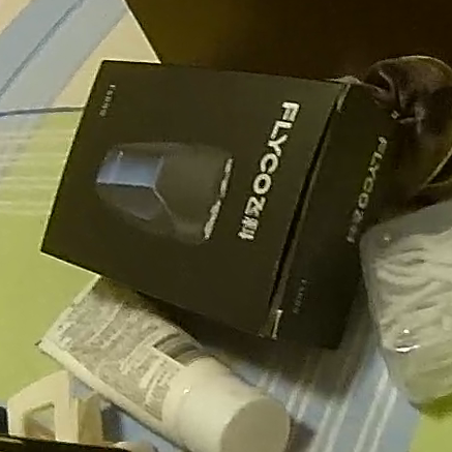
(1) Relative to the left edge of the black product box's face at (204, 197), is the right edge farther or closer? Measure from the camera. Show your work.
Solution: Normal (right, down, forward): (-0.65, -0.22, -0.72)
Result: closer
